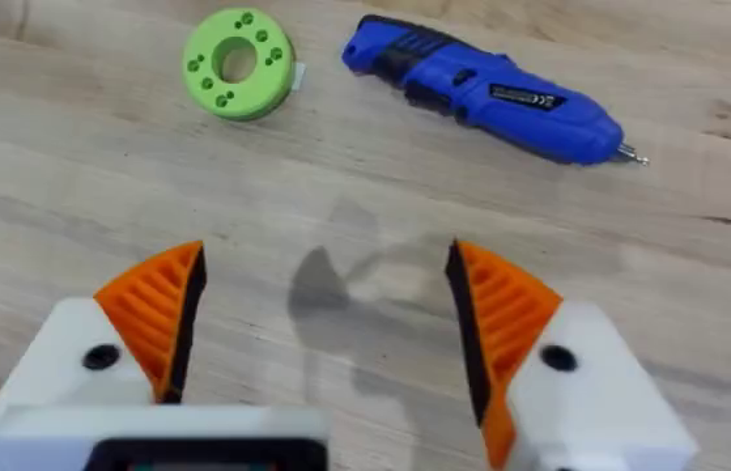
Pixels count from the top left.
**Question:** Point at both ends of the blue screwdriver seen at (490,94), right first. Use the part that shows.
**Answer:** (647,163) and (350,33)

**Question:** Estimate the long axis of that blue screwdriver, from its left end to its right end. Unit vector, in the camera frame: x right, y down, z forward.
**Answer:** [0.88, 0.47, -0.11]

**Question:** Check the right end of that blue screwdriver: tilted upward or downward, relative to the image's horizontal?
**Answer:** down

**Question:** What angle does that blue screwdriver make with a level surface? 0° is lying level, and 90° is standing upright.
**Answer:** 4°

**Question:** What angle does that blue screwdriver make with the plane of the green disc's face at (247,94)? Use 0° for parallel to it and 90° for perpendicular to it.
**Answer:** 3°

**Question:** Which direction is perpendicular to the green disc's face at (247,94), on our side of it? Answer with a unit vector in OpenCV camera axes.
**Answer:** [-0.04, -0.03, -1.00]

